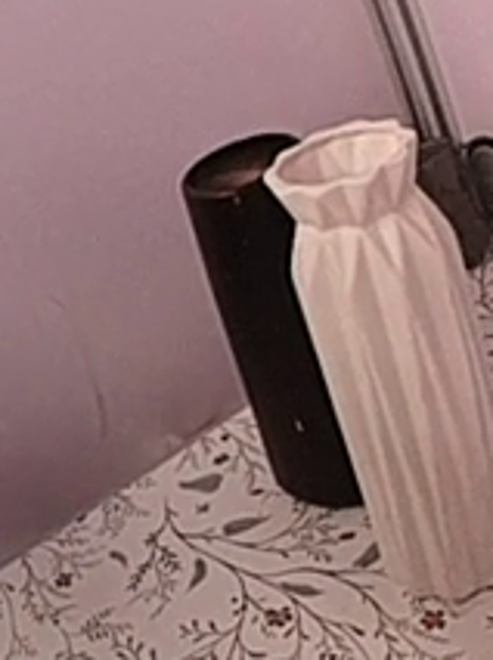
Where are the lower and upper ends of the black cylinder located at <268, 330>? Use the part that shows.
<319, 513> and <210, 149>

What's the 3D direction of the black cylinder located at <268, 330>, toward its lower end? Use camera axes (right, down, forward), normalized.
[0.27, 0.85, 0.45]

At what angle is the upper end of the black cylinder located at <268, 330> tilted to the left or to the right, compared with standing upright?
4 degrees to the right

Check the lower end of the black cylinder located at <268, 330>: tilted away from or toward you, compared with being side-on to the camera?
Away from me

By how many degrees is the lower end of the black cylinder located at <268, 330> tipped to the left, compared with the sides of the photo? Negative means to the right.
-17

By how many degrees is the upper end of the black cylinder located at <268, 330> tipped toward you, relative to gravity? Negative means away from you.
-2

